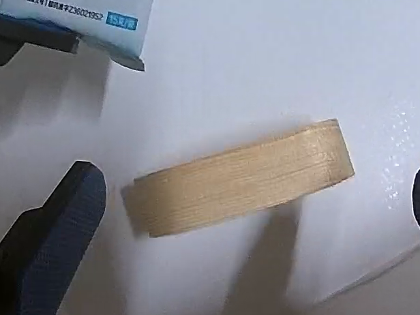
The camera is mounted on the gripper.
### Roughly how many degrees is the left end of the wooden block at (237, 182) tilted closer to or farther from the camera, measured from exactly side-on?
2° farther from the camera

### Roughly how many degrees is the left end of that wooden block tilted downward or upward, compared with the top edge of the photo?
18° downward

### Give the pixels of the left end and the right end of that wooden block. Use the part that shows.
(128, 213) and (345, 144)

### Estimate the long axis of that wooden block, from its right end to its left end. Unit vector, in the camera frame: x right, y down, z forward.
x=-0.95, y=0.30, z=0.08

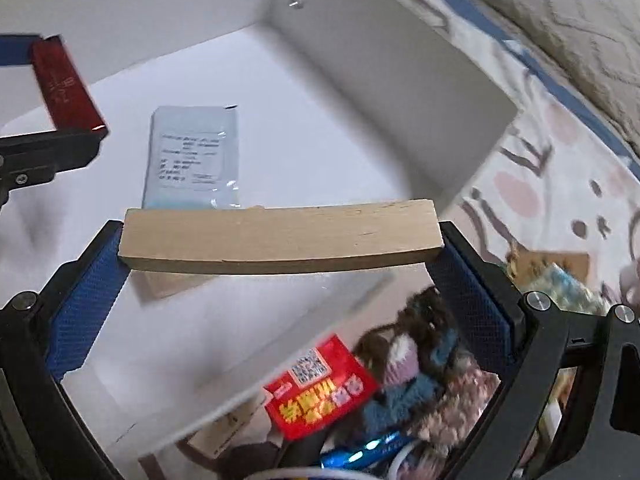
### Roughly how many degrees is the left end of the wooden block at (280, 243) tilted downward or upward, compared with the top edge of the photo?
2° downward

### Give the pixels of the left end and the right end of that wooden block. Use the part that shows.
(119, 241) and (441, 228)

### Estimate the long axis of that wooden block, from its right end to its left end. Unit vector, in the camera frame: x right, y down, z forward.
x=-0.99, y=0.06, z=-0.10

